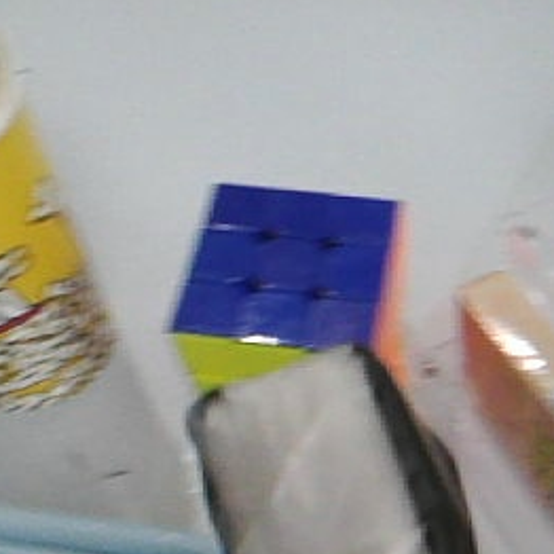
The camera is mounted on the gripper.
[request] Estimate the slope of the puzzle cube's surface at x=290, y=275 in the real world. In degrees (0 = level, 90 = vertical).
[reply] 1°
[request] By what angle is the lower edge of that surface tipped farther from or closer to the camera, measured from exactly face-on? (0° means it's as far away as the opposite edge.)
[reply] 39° closer
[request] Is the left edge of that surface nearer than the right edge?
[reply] no
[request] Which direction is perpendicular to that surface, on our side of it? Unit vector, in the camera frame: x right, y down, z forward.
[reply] (-0.13, -0.62, -0.77)
